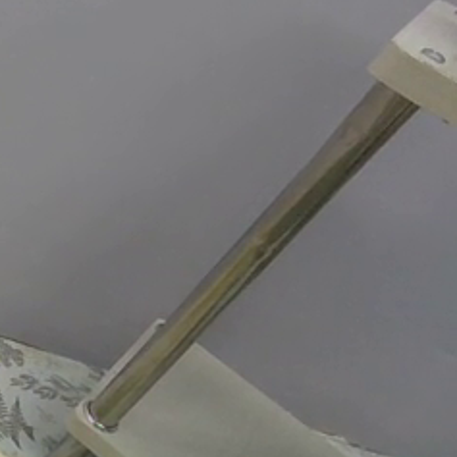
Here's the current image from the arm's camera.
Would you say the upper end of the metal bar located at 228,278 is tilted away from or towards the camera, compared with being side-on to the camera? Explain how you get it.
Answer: Ends: upper 400,95; lower 93,422
Axis, lower to upper (right, down, forward): x=0.58, y=-0.73, z=-0.36
Result: towards
